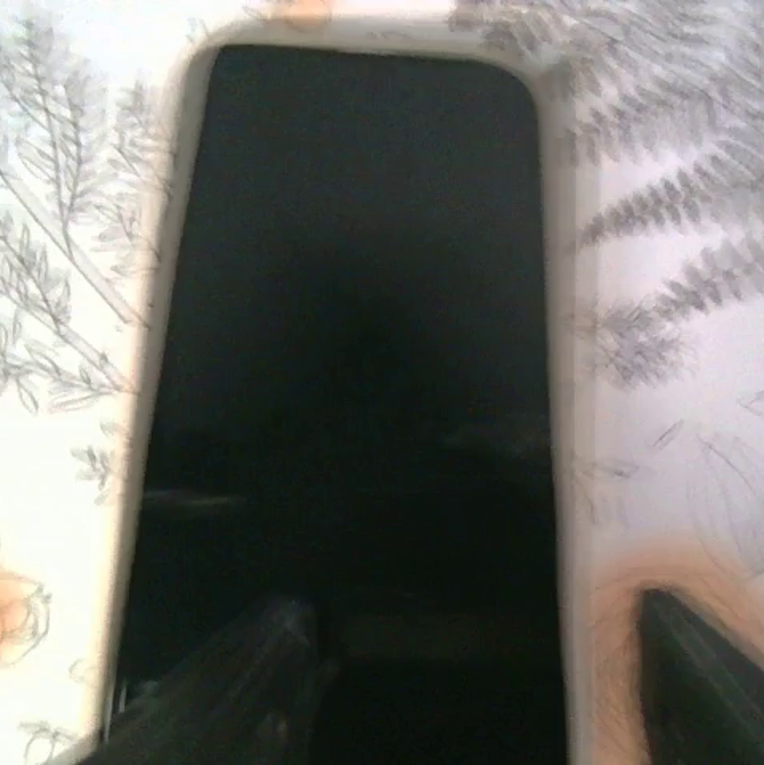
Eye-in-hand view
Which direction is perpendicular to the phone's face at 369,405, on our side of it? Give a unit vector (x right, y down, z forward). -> (-0.07, -0.18, -0.98)
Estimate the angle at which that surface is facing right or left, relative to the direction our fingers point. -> right by 6 deg
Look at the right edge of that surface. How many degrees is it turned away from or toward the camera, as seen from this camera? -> toward by 5 deg
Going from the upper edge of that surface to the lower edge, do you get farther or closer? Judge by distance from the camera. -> closer
